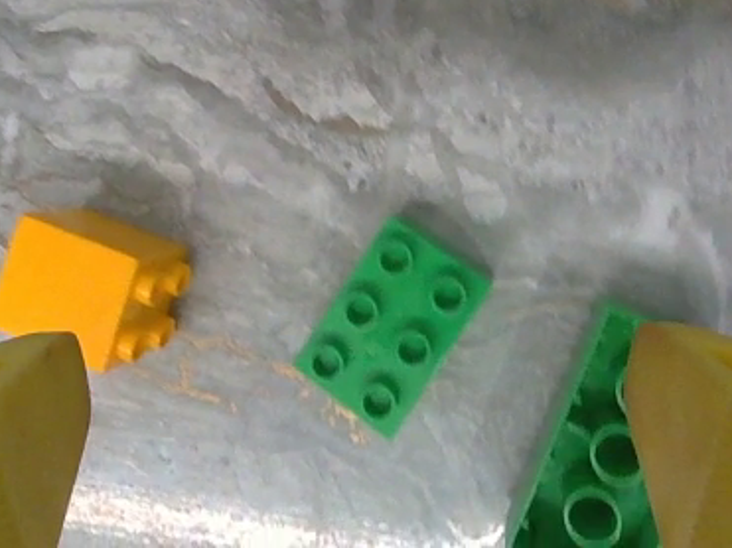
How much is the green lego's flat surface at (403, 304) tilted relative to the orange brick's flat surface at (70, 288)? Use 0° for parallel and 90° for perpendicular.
0°
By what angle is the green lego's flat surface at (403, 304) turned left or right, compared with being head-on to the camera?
left by 8°
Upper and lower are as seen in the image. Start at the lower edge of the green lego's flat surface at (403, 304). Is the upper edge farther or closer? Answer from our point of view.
closer
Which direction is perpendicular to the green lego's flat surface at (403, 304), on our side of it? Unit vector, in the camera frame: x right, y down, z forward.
x=-0.19, y=0.12, z=-0.97
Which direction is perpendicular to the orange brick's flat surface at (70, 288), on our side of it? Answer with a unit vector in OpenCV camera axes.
x=-0.19, y=0.12, z=-0.98
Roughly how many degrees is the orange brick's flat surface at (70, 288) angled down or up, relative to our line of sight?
down by 8°
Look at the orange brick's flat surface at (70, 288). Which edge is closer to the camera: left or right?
right
